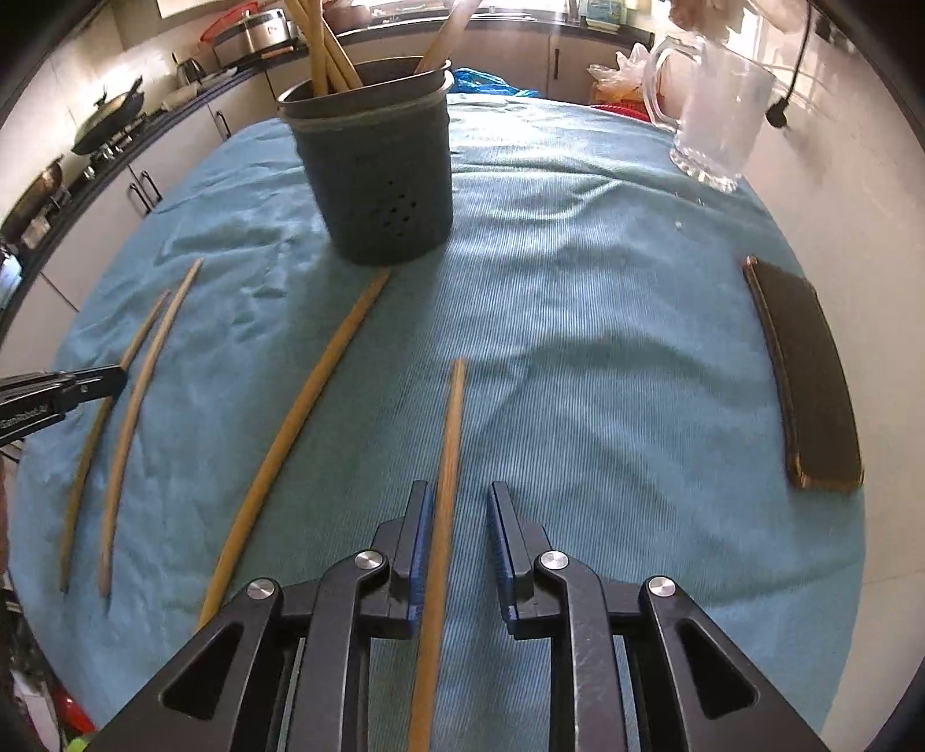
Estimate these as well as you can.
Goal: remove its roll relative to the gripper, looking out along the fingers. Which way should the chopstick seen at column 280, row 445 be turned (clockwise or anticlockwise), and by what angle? Turn it 28 degrees anticlockwise.
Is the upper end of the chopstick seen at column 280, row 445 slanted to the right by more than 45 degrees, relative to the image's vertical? Nope.
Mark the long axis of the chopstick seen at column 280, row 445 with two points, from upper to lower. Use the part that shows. column 388, row 270 and column 203, row 631
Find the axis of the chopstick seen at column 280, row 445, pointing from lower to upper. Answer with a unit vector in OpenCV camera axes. x=0.37, y=-0.82, z=0.44
